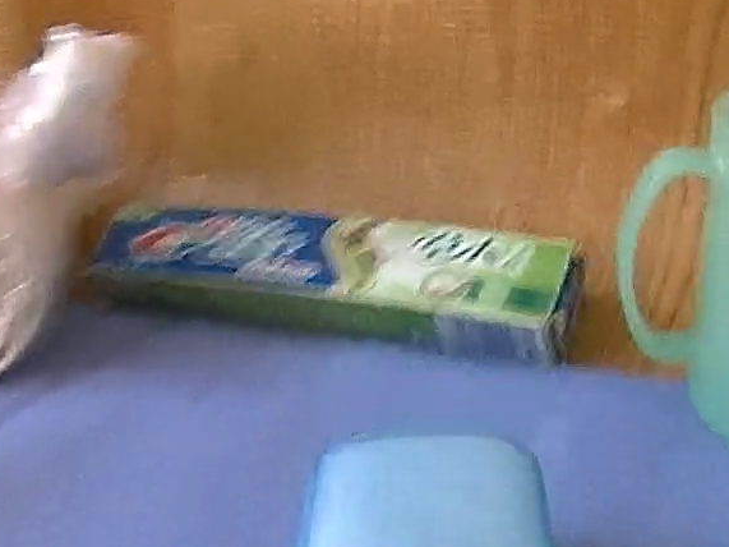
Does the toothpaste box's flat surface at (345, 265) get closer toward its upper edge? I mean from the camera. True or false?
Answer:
False
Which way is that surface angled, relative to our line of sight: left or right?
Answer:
Left
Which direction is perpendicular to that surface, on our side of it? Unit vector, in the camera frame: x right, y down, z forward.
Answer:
[-0.16, -0.80, -0.58]
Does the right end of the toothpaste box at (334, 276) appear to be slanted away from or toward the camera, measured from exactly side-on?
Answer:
Toward
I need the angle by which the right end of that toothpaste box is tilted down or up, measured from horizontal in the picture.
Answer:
7 degrees down
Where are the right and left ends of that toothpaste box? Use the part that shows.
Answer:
(577, 312) and (90, 252)
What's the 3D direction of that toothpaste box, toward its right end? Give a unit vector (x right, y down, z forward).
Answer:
[0.91, 0.12, -0.40]
